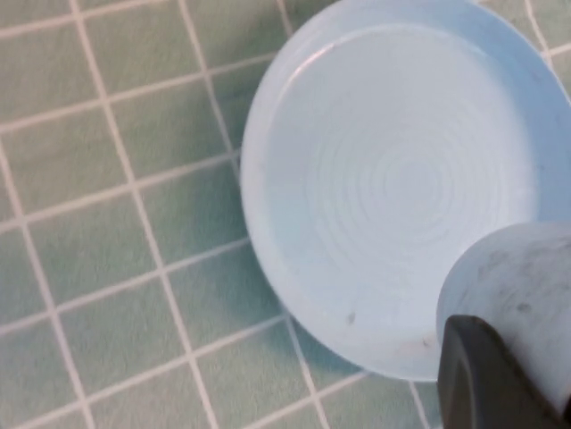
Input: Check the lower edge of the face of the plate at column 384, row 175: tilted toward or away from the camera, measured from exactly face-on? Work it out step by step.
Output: Normal (right, down, forward): [0.26, -0.14, -0.95]
Result: Toward the camera.
